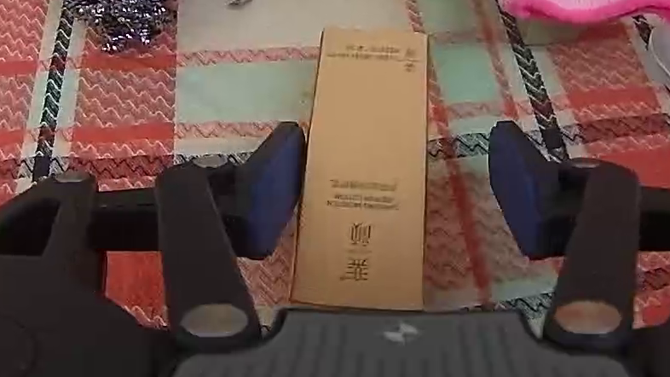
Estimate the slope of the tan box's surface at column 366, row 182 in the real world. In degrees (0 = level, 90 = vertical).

2°

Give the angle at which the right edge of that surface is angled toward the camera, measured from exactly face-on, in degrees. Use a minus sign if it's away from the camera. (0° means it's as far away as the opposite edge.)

-2

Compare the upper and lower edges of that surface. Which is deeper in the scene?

upper

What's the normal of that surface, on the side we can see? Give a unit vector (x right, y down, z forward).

[-0.01, -0.36, -0.93]

